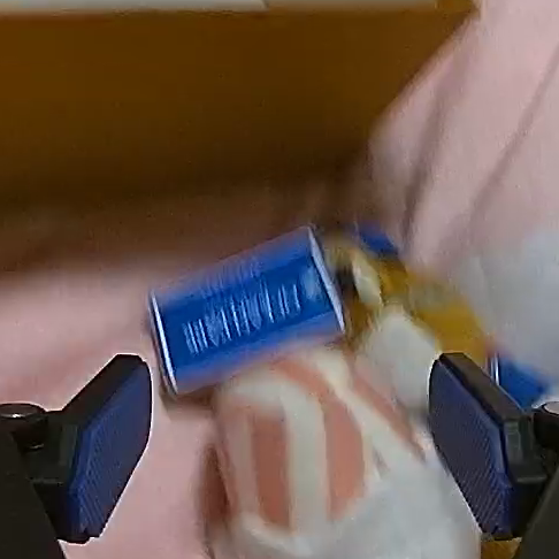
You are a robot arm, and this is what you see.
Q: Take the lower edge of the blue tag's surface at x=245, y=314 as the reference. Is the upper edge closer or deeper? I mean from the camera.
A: deeper
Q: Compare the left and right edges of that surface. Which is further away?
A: the left edge
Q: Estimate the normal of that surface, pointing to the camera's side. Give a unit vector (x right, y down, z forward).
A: [-0.28, -0.55, -0.79]
